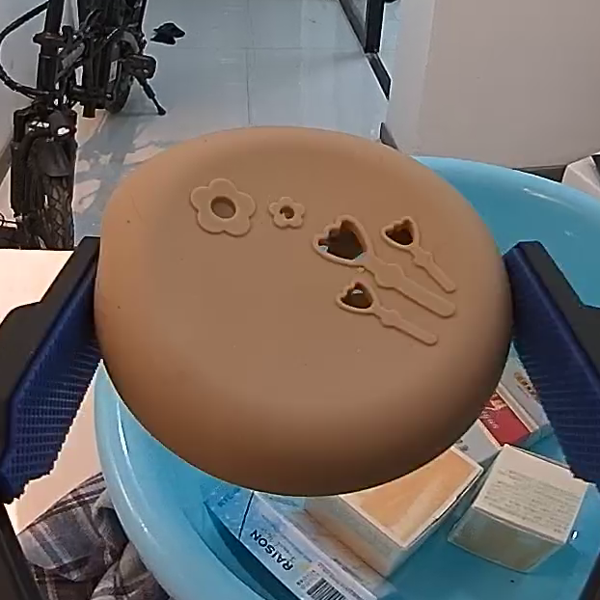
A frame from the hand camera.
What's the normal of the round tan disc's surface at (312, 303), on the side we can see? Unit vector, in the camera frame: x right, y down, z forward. (0.12, -0.50, -0.86)
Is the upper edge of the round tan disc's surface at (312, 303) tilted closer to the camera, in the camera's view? nope
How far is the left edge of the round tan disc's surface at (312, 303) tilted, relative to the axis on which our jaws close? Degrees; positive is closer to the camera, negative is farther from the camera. 6
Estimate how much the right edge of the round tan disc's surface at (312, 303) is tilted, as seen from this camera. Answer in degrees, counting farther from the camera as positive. 9
